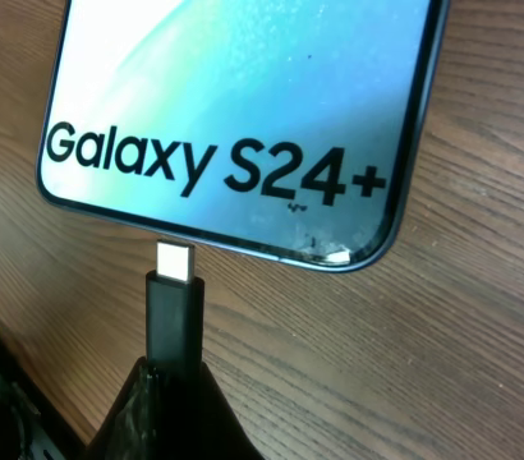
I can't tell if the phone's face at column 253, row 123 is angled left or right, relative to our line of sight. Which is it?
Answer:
left
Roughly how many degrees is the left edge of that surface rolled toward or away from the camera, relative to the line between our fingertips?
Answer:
29° away
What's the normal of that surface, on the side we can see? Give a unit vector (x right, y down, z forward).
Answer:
[-0.31, -0.05, -0.95]
